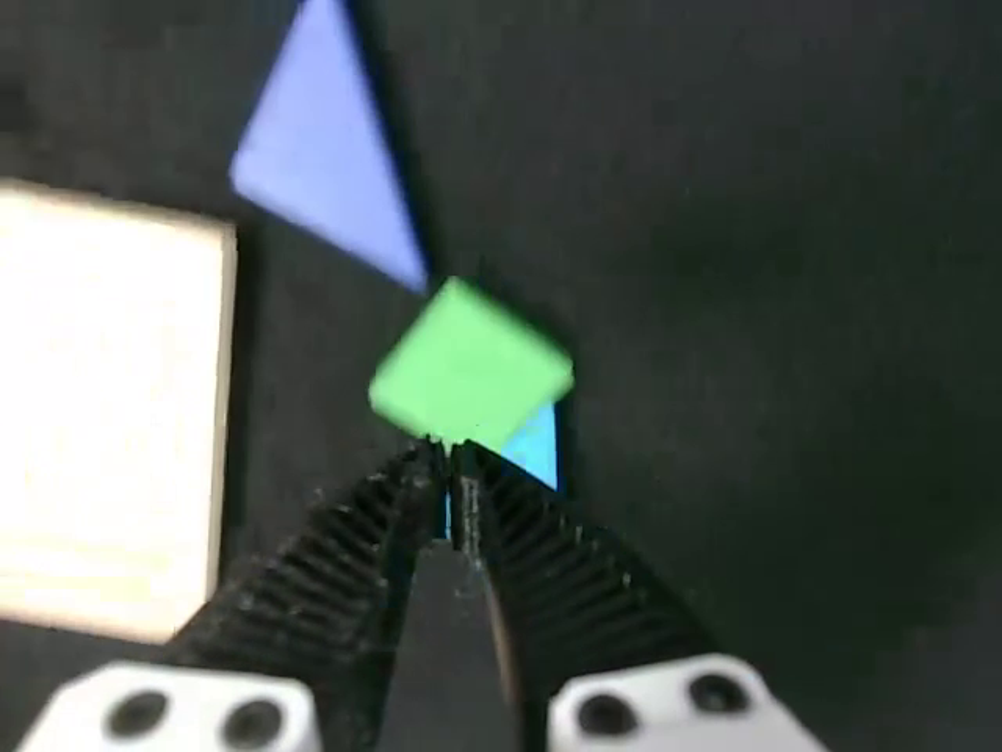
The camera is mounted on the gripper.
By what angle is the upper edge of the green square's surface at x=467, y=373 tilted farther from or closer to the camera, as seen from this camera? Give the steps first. Normal (right, down, forward): [-0.03, 0.41, -0.91]
Result: closer to the camera by 24 degrees
